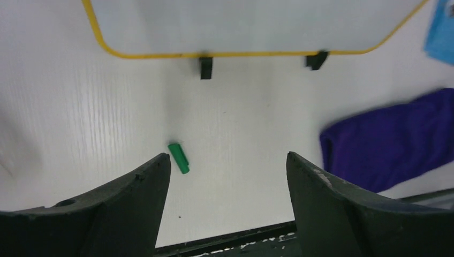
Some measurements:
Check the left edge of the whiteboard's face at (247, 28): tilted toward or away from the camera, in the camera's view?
Toward the camera.
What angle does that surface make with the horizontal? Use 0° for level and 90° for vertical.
54°.
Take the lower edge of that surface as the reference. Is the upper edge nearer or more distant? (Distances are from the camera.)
Nearer.
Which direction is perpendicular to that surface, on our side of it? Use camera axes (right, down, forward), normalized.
(0.22, 0.89, -0.41)
